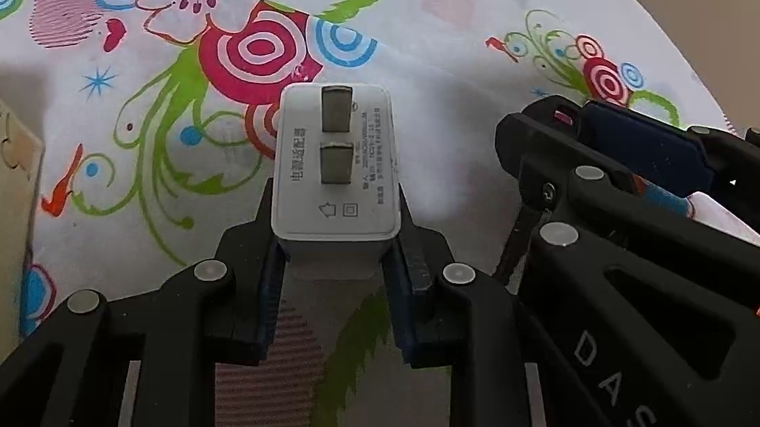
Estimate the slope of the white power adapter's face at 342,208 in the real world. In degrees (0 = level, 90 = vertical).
1 degree
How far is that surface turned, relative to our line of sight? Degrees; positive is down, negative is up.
-19
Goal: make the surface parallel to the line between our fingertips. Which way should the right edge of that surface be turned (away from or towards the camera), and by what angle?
0 degrees
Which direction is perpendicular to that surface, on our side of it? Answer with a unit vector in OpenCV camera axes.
[0.12, -0.31, -0.94]
